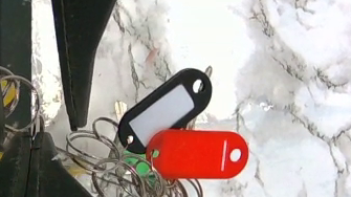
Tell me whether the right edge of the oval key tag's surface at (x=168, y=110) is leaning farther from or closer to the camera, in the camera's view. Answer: Farther from the camera.
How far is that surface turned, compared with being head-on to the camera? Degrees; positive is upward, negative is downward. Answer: -8
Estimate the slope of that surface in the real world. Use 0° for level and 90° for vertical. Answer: 23°.
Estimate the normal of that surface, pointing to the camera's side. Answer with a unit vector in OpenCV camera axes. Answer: x=0.37, y=0.11, z=-0.92
